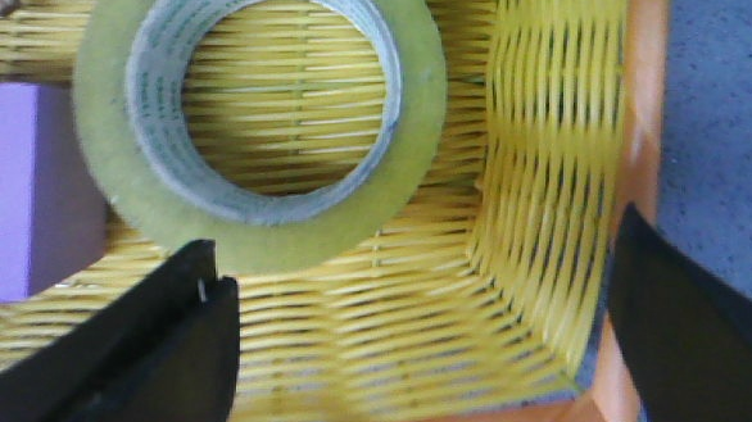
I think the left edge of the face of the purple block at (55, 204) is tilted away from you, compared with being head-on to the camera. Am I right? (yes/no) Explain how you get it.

Normal (right, down, forward): (1.00, 0.02, 0.02)
Result: No.

